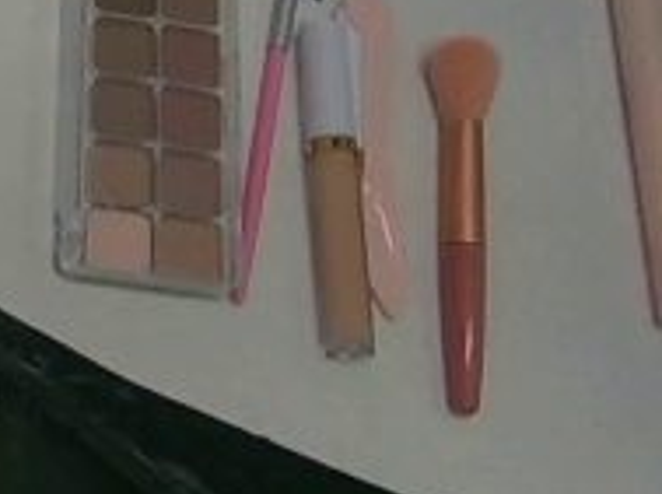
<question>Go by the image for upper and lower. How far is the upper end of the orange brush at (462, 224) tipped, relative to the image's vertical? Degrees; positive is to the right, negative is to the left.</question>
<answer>0</answer>
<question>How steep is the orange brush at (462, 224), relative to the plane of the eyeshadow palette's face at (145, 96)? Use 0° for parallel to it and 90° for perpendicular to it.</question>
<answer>0°</answer>
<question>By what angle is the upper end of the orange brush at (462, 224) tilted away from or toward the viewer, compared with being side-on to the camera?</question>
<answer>19° away</answer>
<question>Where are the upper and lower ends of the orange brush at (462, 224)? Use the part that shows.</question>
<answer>(461, 36) and (462, 414)</answer>
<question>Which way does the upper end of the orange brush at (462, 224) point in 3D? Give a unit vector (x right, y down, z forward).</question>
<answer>(0.04, -0.95, 0.31)</answer>
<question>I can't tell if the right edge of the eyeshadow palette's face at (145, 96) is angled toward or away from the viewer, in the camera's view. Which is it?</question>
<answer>away</answer>
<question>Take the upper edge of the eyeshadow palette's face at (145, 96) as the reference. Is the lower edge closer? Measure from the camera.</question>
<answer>yes</answer>
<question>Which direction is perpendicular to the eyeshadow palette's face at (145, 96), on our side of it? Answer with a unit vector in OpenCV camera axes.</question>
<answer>(0.47, -0.25, -0.85)</answer>
